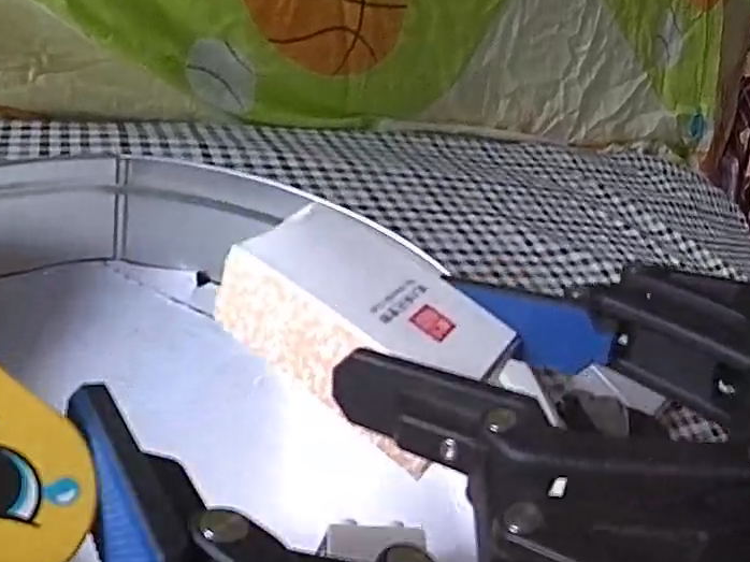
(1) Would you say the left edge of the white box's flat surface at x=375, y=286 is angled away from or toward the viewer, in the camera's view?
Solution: toward the viewer
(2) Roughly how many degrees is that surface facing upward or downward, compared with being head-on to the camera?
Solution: upward by 53 degrees
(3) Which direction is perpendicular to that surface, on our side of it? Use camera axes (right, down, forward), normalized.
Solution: x=0.28, y=-0.78, z=-0.57
